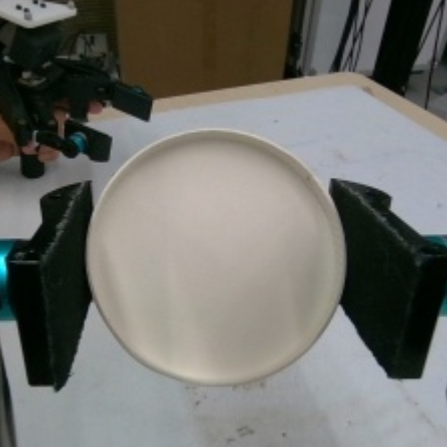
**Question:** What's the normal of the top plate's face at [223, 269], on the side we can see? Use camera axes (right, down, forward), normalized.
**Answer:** (0.05, -0.01, -1.00)

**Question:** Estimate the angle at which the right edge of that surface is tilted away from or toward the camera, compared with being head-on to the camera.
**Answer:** Away from the camera by 3°.

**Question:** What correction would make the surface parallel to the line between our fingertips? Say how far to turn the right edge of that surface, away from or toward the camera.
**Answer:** Turn it away from the camera by 4°.

